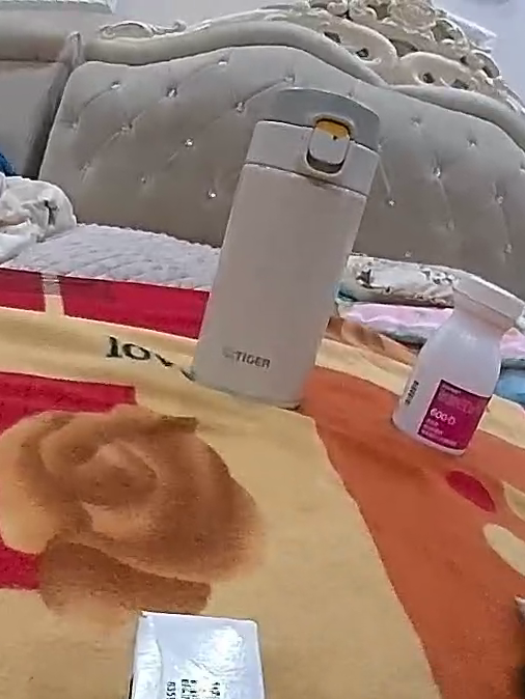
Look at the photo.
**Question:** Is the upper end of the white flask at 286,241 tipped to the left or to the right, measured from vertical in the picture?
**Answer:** Right.

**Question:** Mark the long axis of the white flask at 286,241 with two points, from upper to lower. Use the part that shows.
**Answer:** 334,91 and 239,396

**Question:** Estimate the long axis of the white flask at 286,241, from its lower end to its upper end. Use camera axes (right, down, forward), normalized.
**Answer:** (0.28, -0.92, -0.29)

